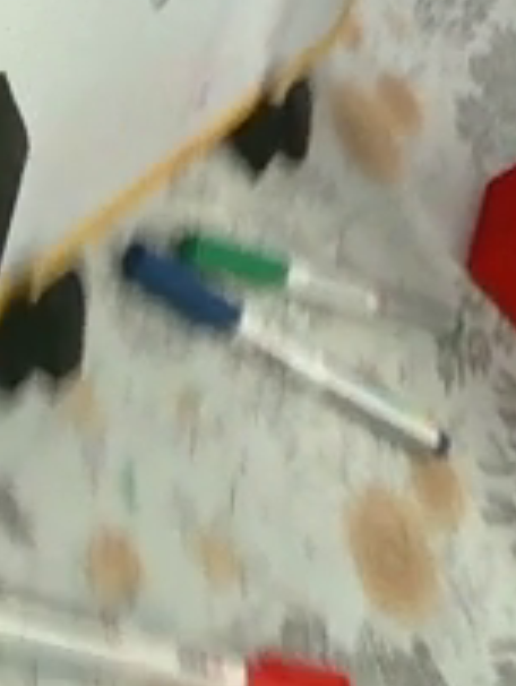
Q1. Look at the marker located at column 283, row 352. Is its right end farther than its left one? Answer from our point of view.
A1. Yes.

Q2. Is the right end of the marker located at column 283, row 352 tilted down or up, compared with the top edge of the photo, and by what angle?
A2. 31° down.

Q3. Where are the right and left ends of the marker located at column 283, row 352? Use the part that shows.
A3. column 447, row 452 and column 122, row 253

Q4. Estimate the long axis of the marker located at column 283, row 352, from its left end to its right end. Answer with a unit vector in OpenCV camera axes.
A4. (0.69, 0.42, 0.59)

